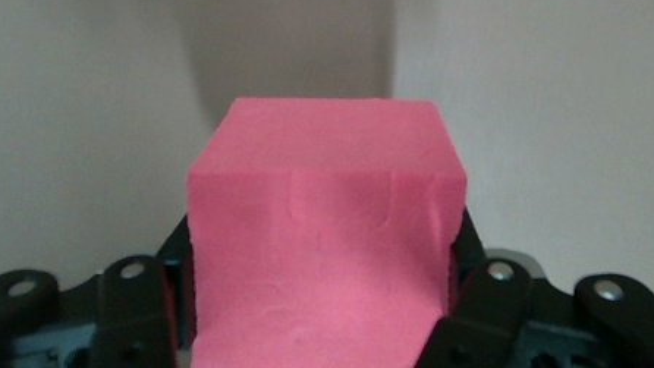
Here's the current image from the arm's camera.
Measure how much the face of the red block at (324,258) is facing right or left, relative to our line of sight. left by 1°
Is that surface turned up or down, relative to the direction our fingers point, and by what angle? down by 1°
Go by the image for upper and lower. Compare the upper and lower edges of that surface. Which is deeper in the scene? lower
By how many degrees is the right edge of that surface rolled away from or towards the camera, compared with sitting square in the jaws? away by 3°
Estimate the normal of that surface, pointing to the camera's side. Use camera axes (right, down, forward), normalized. (-0.02, 0.38, -0.93)
